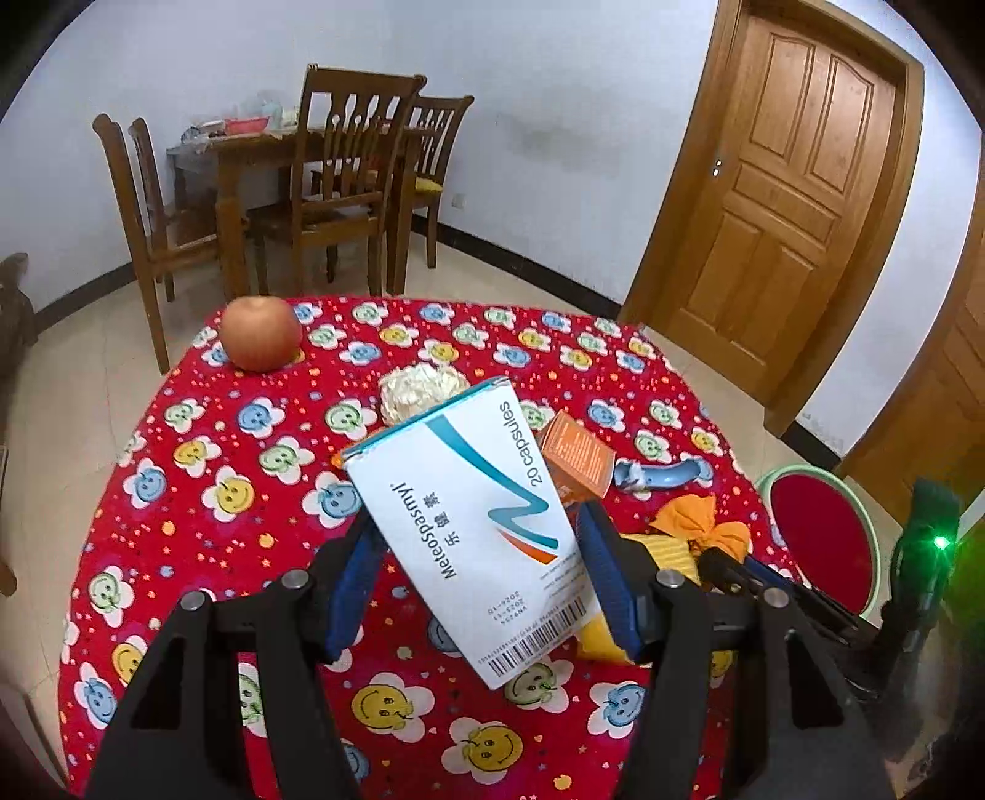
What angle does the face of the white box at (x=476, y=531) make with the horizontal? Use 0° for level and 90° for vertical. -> 46 degrees
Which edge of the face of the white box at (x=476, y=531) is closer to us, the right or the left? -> Left
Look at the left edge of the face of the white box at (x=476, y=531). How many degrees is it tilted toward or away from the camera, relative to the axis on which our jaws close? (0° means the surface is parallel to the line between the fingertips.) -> 22 degrees toward
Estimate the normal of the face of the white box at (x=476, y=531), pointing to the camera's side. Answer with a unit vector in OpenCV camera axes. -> x=0.40, y=-0.05, z=-0.91
